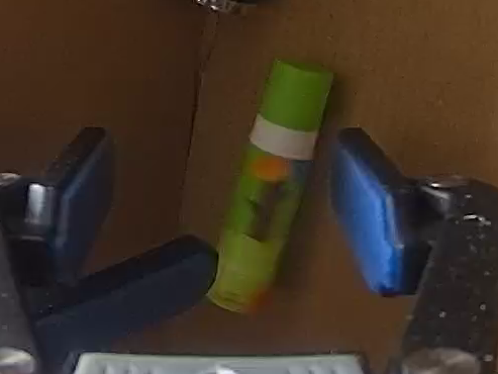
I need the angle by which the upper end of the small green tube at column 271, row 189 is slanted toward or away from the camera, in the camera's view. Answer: 18 degrees toward
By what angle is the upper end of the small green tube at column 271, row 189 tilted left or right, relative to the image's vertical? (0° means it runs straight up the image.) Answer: 15 degrees right
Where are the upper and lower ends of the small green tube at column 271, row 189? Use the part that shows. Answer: column 304, row 63 and column 237, row 313
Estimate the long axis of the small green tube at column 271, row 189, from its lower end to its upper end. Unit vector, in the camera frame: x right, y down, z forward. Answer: x=0.23, y=-0.92, z=-0.31
